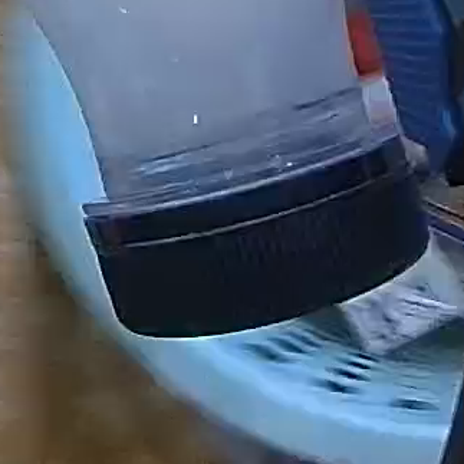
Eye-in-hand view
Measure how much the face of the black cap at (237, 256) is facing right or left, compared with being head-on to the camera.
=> 6 deg left.
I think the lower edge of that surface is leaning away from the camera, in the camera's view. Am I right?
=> Yes.
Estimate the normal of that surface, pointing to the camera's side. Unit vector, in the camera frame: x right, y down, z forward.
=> [-0.10, 0.38, -0.92]
